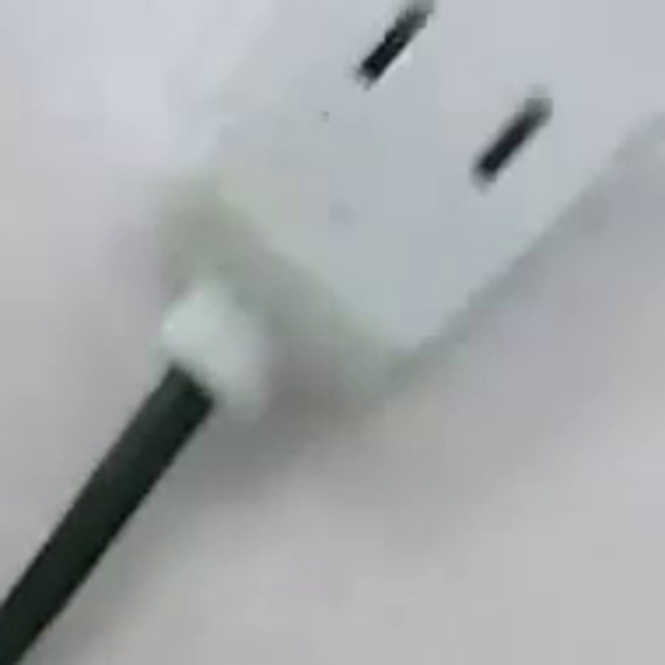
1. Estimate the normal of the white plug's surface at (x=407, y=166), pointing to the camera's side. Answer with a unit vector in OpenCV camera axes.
(0.21, -0.19, -0.96)
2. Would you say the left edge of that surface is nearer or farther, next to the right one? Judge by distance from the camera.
nearer
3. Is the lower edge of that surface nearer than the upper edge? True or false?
true
